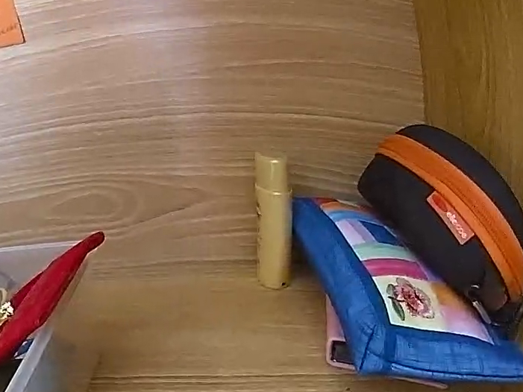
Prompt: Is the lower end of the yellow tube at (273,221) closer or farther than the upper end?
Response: Farther.

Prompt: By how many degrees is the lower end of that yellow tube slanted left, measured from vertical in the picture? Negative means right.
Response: -2

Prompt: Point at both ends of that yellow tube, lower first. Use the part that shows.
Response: (274,289) and (269,153)

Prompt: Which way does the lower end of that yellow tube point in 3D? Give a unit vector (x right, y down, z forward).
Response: [0.02, 0.96, 0.27]

